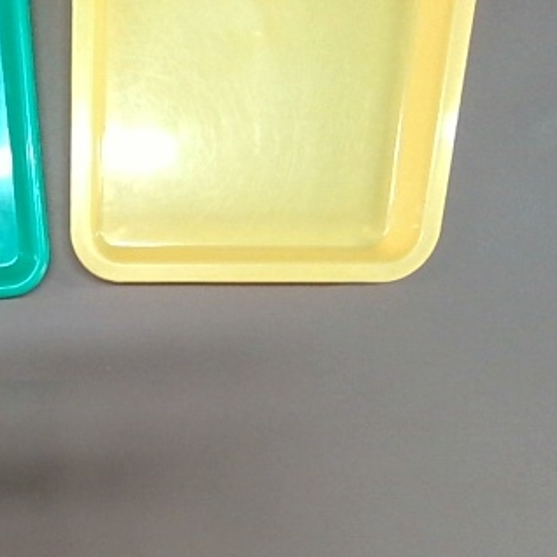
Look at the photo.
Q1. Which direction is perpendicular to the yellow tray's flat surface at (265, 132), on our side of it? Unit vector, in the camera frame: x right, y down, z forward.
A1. x=0.33, y=0.07, z=-0.94

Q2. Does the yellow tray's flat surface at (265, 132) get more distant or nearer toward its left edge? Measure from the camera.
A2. Nearer.

